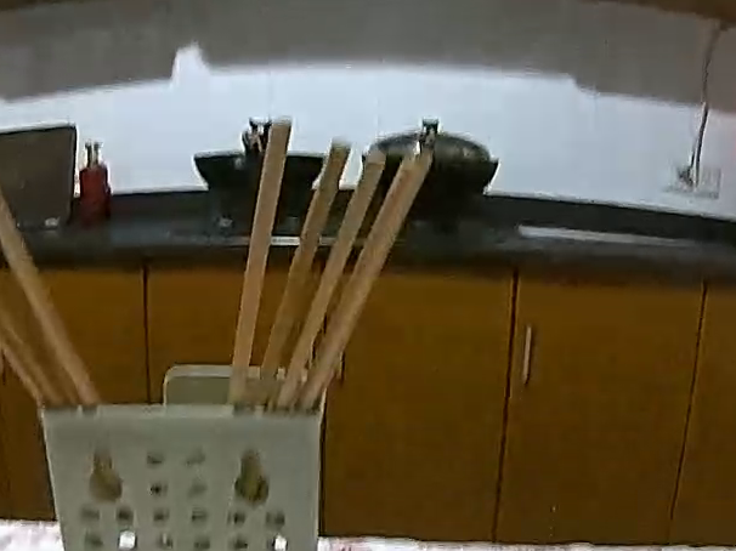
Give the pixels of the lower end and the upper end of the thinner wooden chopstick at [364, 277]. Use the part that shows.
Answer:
[306, 408] and [424, 147]
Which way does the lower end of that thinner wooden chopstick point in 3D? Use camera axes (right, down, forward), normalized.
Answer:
(-0.37, 0.82, 0.45)
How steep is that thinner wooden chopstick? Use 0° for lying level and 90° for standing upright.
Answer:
61°
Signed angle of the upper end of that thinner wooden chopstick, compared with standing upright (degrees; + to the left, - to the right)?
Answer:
-21
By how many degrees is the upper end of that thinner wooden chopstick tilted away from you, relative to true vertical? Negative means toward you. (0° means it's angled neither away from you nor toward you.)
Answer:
-22
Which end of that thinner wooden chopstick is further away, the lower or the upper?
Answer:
lower
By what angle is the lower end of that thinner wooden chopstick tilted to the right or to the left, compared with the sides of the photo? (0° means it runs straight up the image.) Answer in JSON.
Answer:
{"direction": "left", "degrees": 24}
